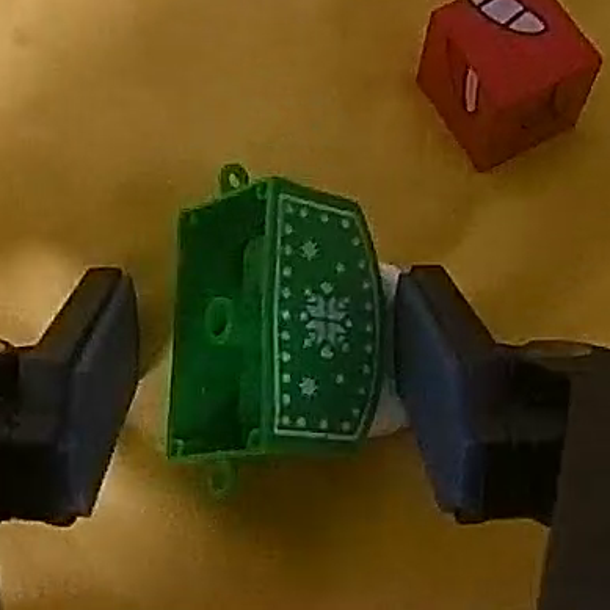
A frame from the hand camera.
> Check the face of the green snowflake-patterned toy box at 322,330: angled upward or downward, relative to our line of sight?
Upward.
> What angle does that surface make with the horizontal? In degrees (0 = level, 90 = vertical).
16°.
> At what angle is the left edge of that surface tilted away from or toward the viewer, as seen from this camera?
25° toward the viewer.
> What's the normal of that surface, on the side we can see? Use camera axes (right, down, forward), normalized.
(0.40, -0.27, -0.87)
